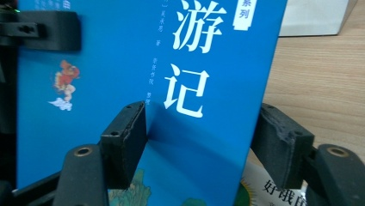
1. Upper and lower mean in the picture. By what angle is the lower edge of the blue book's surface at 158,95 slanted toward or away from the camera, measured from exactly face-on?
away by 4°
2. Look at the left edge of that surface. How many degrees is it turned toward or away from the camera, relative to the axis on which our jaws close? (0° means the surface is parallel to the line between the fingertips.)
away by 22°
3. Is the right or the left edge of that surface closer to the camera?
right
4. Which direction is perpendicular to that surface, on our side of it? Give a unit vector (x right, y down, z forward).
x=-0.36, y=0.09, z=-0.93
